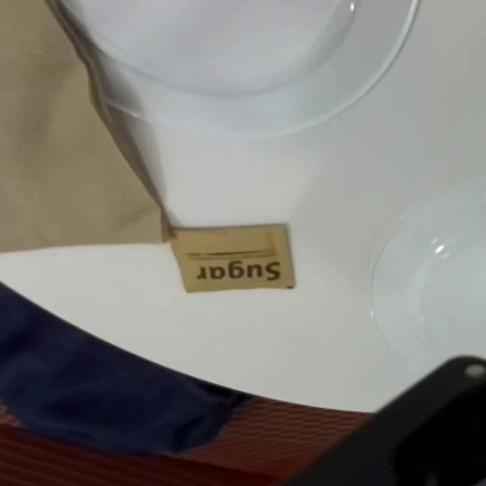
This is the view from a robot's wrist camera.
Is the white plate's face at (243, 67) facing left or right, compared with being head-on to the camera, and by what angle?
left by 13°
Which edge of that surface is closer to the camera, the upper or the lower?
the upper edge
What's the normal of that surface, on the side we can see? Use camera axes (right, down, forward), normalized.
x=-0.20, y=0.56, z=-0.80
